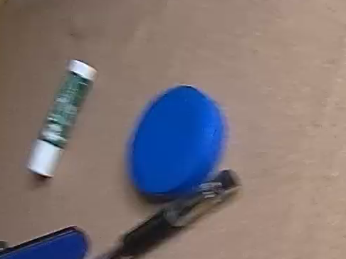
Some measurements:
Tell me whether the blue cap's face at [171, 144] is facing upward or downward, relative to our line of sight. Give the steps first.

Normal (right, down, forward): (-0.64, -0.36, -0.68)
Result: Up

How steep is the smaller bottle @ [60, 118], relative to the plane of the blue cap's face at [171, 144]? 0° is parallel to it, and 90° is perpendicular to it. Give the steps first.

Ends: upper [84, 63]; lower [39, 175]
Axis, lower to upper (right, down, forward): (0.39, -0.91, 0.11)
Other normal: (-0.64, -0.36, -0.68)
Result: 0°

